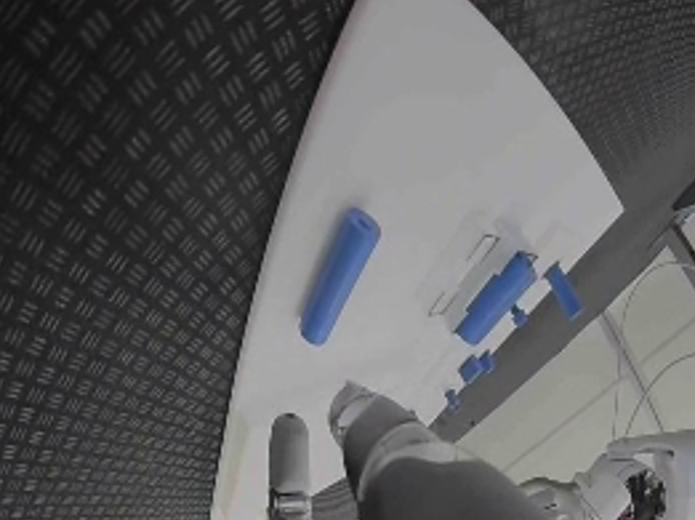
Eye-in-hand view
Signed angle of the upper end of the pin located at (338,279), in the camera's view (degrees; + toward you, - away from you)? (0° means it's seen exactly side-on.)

31

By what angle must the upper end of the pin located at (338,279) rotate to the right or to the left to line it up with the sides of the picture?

turn it 25 degrees to the left

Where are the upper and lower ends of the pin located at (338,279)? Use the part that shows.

(368,216) and (309,341)

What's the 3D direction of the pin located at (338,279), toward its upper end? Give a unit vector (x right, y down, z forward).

(0.45, -0.77, -0.46)

